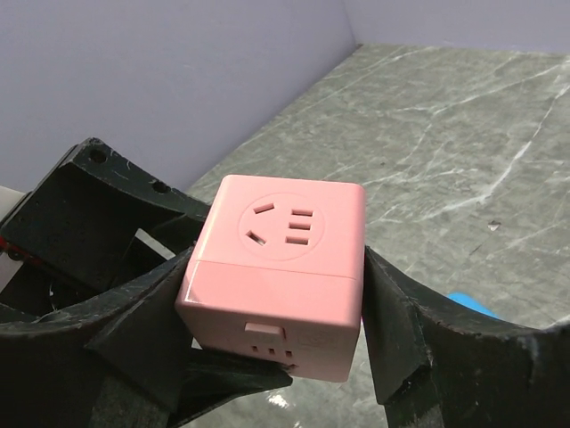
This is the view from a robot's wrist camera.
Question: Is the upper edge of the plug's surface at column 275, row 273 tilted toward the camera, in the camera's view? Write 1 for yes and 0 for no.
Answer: 0

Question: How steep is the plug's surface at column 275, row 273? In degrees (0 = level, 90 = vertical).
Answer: 24°.

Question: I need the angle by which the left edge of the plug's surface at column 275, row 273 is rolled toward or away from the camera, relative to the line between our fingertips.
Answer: 2° away.

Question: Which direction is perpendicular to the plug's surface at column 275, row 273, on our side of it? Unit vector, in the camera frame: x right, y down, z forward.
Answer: x=-0.07, y=-0.62, z=-0.78

